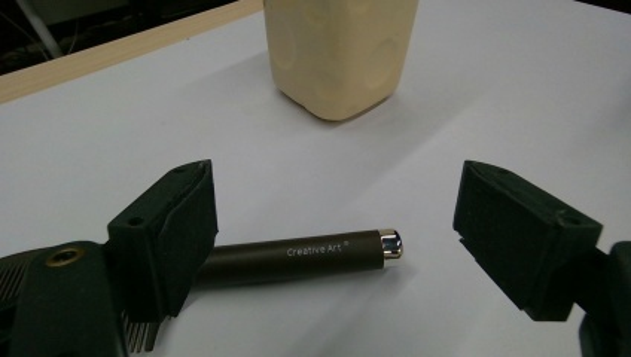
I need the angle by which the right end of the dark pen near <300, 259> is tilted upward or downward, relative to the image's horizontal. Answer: up by 7 degrees
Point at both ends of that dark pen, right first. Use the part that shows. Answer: <402, 246> and <193, 271>
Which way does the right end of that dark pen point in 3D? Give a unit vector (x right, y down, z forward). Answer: x=0.99, y=-0.12, z=0.01
